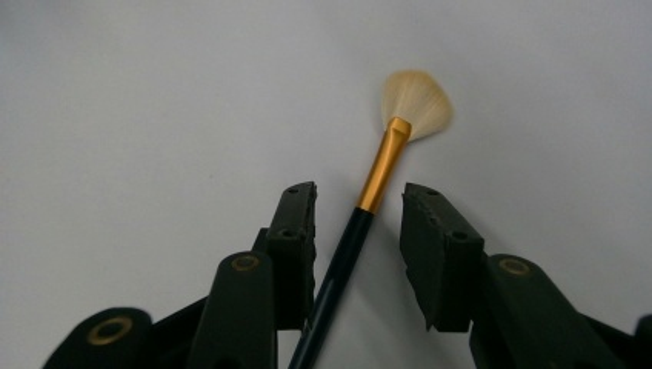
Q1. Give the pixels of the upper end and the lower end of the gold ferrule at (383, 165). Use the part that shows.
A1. (402, 119) and (366, 210)

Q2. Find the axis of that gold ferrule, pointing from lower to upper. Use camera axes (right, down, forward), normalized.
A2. x=0.39, y=-0.91, z=0.14

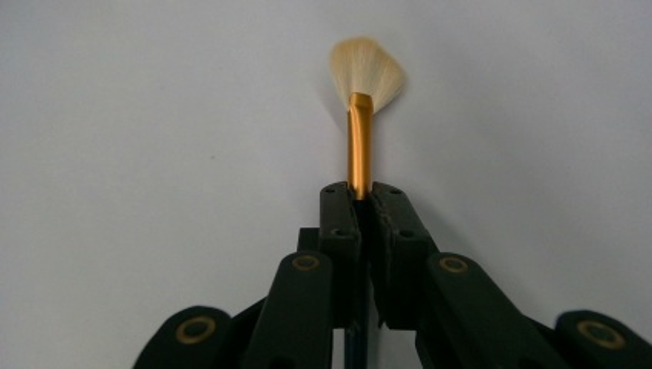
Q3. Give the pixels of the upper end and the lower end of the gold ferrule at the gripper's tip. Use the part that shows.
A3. (361, 92) and (358, 199)

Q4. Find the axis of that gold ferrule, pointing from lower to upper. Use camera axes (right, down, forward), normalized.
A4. x=0.04, y=-1.00, z=0.08

